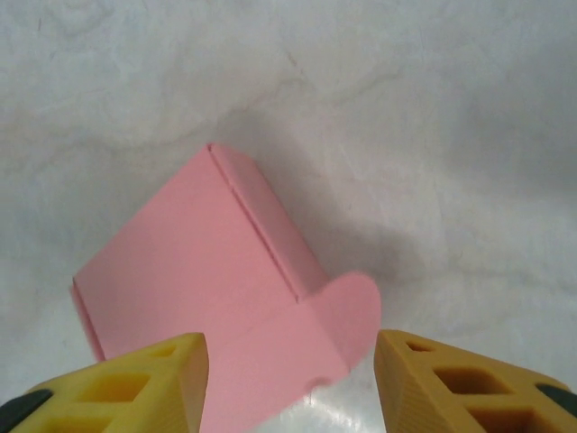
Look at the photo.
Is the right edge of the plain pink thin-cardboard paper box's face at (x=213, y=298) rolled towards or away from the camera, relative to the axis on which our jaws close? towards the camera
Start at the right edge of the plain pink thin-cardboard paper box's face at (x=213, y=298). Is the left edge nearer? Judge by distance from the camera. no
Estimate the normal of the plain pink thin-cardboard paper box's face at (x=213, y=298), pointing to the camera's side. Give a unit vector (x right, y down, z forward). [-0.43, -0.05, -0.90]
